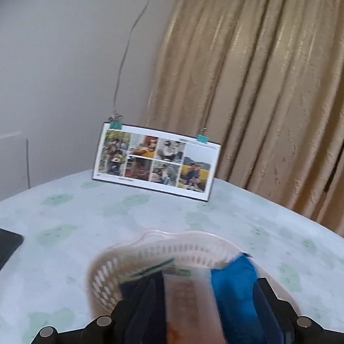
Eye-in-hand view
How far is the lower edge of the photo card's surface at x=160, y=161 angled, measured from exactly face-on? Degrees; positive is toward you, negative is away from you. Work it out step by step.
Normal (right, down, forward): [-0.01, -0.01, -1.00]
Result: 4
